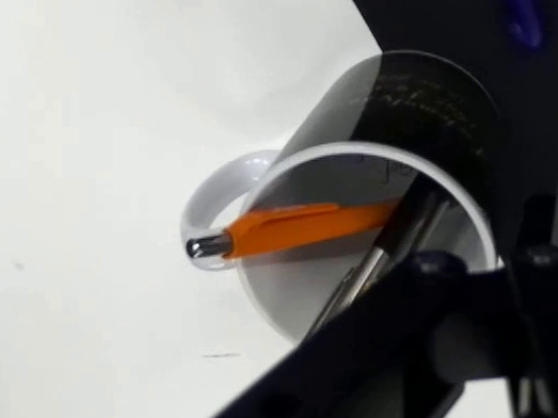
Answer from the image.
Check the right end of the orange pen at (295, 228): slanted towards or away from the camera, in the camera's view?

Away from the camera.

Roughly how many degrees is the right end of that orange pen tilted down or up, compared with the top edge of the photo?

Up by 10 degrees.

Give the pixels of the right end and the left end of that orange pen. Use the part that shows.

(399, 209) and (186, 248)

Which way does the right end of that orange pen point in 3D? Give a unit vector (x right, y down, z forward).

x=0.78, y=-0.11, z=0.61

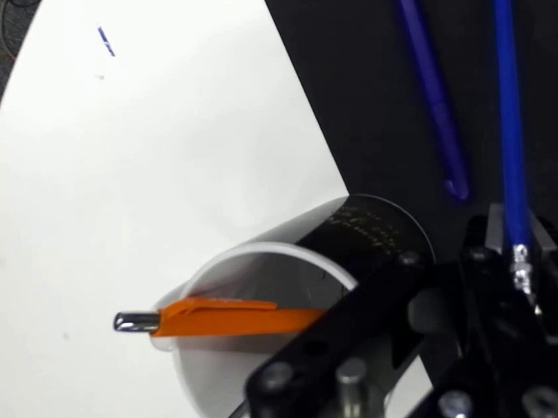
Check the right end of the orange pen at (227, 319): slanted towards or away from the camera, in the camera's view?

Away from the camera.

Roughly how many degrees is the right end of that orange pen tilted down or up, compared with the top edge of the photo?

0 degrees.

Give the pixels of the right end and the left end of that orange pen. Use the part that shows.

(324, 320) and (114, 318)

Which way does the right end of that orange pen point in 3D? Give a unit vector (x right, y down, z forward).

x=0.84, y=0.19, z=0.50

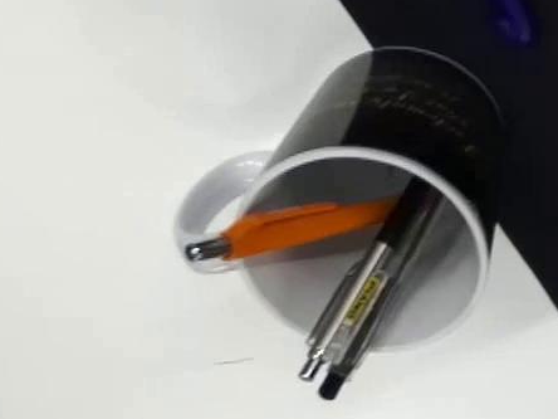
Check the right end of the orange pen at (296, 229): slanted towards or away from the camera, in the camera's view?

Away from the camera.

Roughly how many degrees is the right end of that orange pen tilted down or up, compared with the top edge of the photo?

Up by 12 degrees.

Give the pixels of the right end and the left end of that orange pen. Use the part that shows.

(398, 206) and (185, 253)

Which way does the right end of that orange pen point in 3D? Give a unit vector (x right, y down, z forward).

x=0.78, y=-0.17, z=0.60

